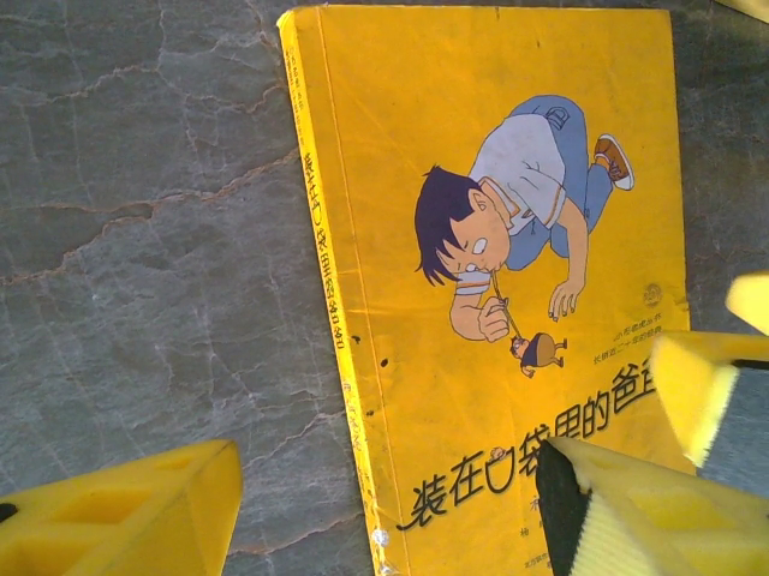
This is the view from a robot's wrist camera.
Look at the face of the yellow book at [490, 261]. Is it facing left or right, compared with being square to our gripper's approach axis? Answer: Right.
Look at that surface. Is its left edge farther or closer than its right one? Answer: Closer.
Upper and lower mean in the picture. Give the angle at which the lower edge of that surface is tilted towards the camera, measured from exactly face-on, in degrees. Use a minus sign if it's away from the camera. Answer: -1
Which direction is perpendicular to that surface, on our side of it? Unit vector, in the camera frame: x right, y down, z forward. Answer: (0.38, 0.06, -0.92)
